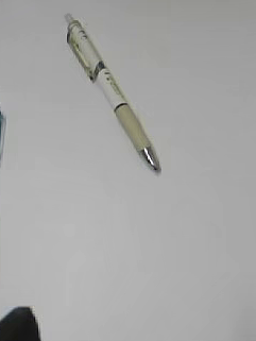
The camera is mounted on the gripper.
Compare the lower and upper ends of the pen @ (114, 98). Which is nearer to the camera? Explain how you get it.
Ends: lower (159, 172); upper (64, 16)
Axis, upper to lower (right, down, forward): (0.45, 0.77, -0.46)
Result: lower
